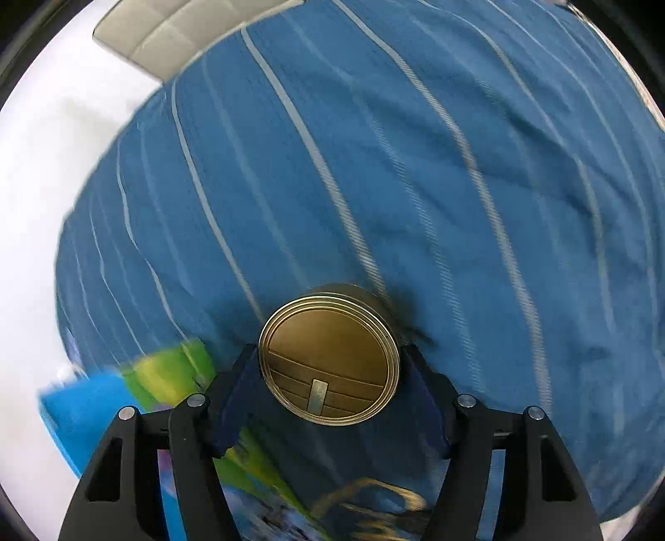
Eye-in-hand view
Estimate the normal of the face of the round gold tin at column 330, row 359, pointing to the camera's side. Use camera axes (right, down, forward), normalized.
(-0.24, 0.16, -0.96)
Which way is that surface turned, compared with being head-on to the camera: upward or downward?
Downward
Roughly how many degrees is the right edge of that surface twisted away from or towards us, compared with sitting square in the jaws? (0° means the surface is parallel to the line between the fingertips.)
15 degrees towards us
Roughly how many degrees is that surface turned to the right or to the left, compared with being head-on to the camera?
16 degrees to the left
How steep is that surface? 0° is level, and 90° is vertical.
5 degrees
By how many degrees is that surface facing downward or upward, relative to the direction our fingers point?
3 degrees upward
